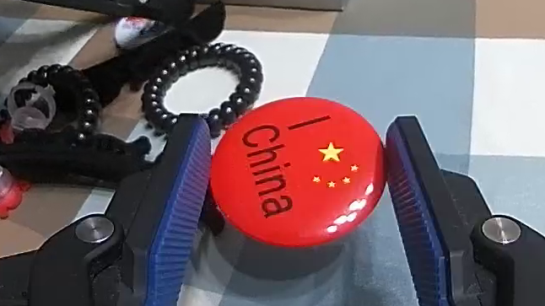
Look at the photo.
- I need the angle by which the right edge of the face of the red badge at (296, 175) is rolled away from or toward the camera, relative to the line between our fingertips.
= 5 degrees toward the camera
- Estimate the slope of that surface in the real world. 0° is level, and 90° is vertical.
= 9 degrees
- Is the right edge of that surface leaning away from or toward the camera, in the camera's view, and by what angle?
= 6 degrees toward the camera
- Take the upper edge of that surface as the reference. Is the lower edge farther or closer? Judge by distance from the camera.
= closer
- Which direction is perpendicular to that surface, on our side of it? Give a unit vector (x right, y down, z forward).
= [-0.13, -0.54, -0.83]
